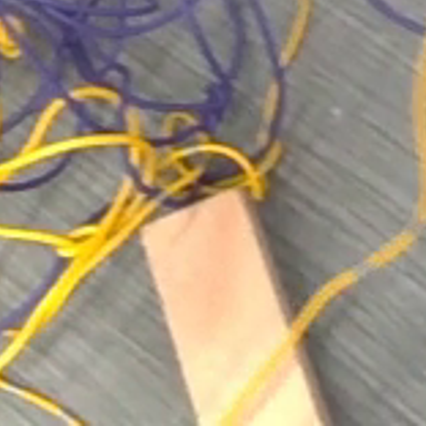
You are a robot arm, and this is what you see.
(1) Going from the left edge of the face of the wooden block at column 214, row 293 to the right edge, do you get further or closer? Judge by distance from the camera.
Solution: closer
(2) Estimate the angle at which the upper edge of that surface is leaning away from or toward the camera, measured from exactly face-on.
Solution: away from the camera by 3 deg
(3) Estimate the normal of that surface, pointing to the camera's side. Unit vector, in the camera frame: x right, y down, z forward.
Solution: x=-0.26, y=-0.11, z=-0.96
